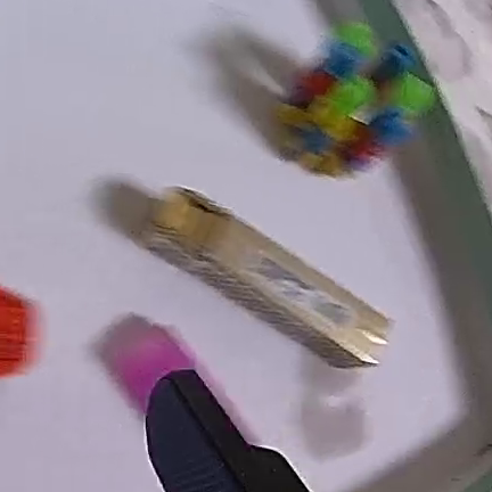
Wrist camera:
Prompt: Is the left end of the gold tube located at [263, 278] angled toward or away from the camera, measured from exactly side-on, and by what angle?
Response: 16 degrees toward

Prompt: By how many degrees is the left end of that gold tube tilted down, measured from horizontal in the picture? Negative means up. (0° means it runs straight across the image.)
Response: -33

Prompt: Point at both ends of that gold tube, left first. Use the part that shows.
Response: [142, 201] and [381, 357]

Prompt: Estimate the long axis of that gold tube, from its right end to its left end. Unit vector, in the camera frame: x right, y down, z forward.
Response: [-0.83, -0.52, -0.22]

